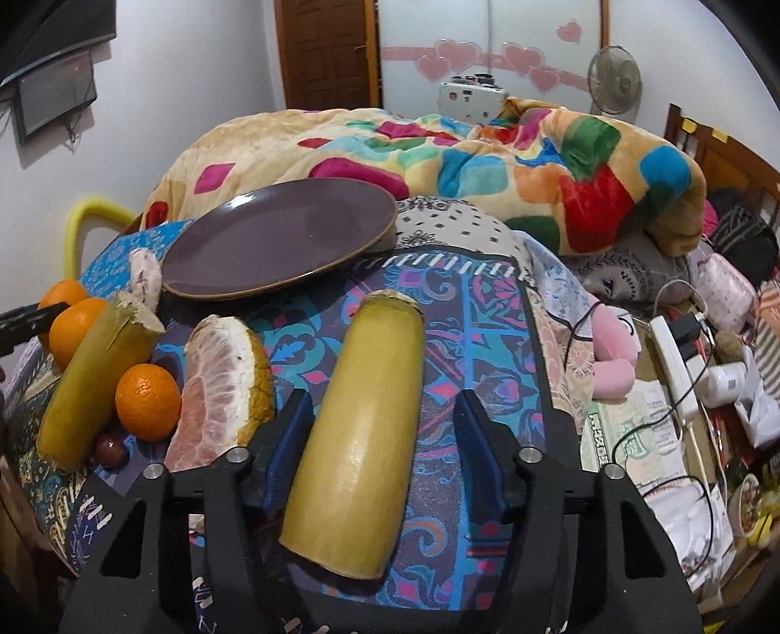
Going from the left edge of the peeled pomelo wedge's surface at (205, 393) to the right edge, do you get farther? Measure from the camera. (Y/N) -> N
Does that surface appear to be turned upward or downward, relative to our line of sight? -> up
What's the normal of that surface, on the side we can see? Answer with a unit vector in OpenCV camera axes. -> (-0.31, -0.62, -0.72)
